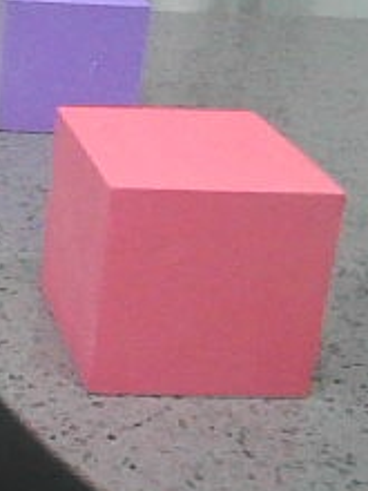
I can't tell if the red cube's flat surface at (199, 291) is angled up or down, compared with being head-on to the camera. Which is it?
down

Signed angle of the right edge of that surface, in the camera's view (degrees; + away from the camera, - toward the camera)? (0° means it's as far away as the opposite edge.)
19

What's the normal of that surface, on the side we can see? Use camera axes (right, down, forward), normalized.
x=0.28, y=0.45, z=-0.85

